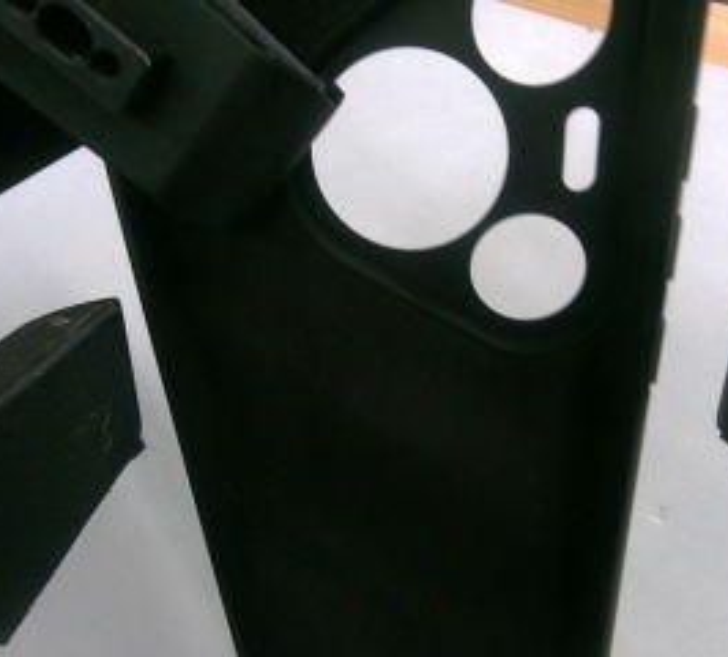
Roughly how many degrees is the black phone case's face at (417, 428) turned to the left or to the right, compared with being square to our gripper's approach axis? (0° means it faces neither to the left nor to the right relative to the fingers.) 9° to the left
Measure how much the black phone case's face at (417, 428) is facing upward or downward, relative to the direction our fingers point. 7° downward
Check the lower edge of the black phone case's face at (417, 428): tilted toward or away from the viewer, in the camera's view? away from the viewer
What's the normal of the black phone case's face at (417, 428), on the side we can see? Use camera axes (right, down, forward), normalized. [-0.18, 0.41, -0.89]
